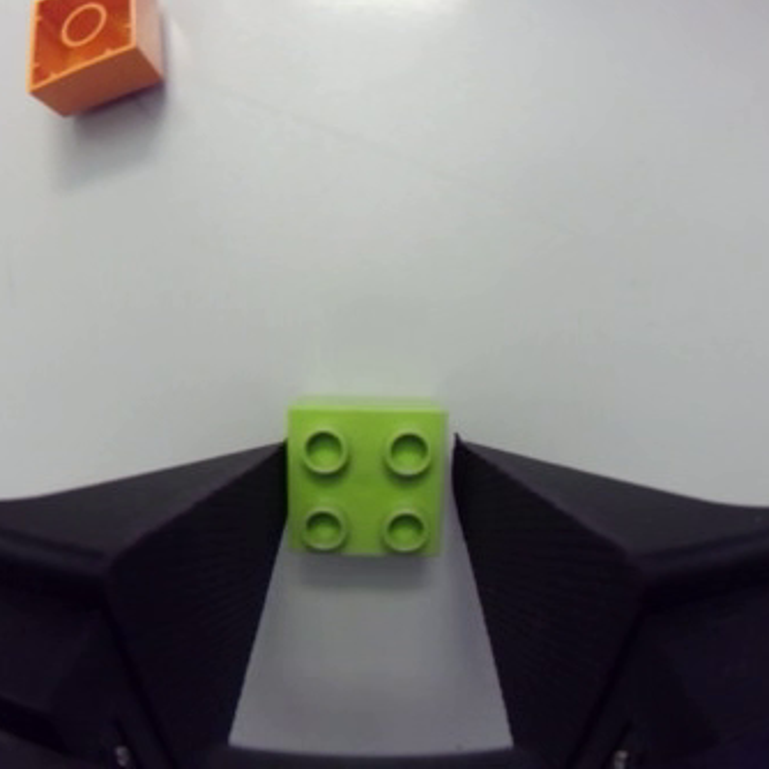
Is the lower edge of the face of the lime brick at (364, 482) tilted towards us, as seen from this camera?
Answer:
No
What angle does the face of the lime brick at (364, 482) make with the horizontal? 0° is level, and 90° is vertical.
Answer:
1 degree
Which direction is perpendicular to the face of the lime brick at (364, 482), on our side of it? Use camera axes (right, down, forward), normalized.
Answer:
[0.01, 0.10, -0.99]
